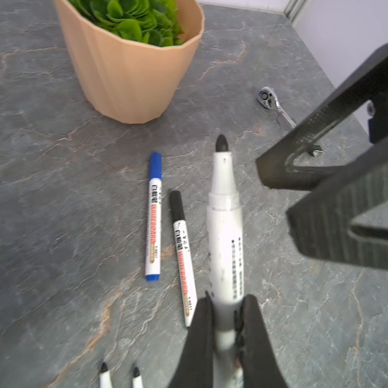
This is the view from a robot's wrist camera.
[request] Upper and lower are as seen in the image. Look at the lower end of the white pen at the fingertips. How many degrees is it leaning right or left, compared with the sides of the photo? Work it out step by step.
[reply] Ends: lower <228, 387>; upper <223, 134>
Result: Right by 1°
